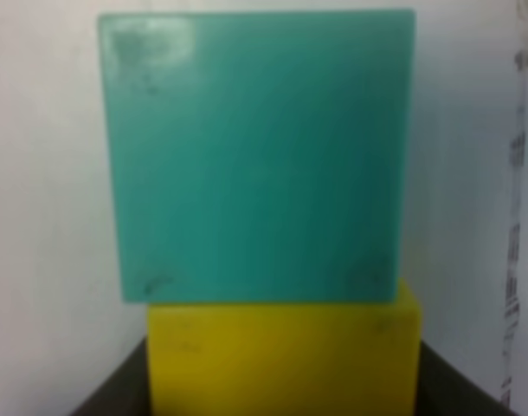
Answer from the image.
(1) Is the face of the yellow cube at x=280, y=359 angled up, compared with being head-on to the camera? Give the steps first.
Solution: Normal (right, down, forward): (0.01, 0.26, -0.97)
Result: no
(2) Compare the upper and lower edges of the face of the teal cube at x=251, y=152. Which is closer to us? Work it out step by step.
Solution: Normal (right, down, forward): (0.03, 0.28, -0.96)
Result: the upper edge
